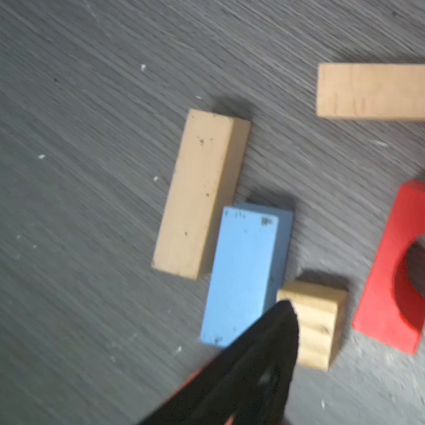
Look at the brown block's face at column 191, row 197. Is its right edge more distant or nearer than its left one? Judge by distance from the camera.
nearer
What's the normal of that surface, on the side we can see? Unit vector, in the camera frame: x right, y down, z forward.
x=-0.63, y=0.12, z=-0.77
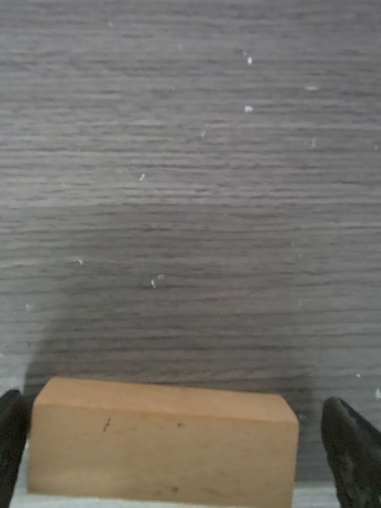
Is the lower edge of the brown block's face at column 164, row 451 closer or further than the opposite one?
further
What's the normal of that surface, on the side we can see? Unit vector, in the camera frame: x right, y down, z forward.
x=0.07, y=0.08, z=-0.99
